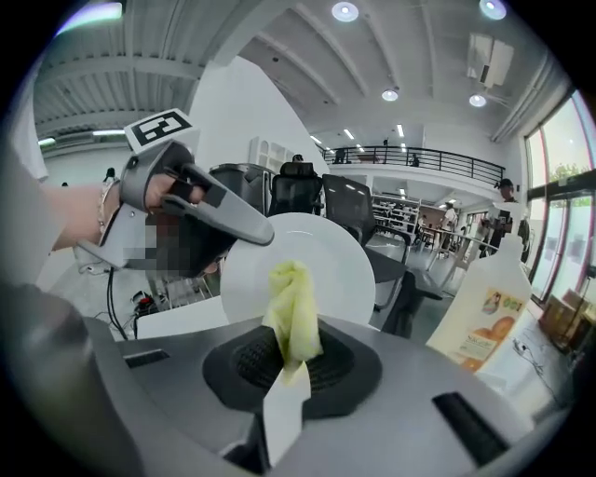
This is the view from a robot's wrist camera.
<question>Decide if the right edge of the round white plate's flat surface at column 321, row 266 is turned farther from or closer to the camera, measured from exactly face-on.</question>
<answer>Farther.</answer>
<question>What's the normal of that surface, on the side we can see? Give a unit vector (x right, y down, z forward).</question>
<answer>(0.13, -0.31, -0.94)</answer>
